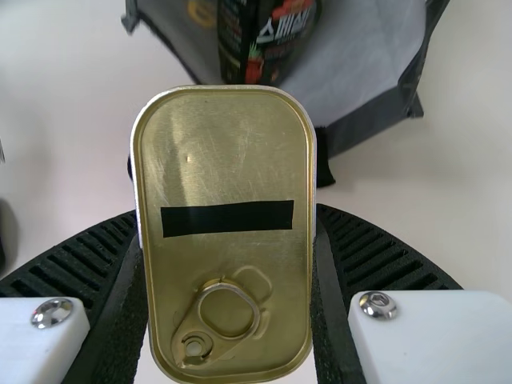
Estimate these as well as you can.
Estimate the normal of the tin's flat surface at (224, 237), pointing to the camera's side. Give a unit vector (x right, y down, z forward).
x=0.11, y=0.09, z=-0.99
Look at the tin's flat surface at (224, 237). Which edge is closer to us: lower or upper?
upper
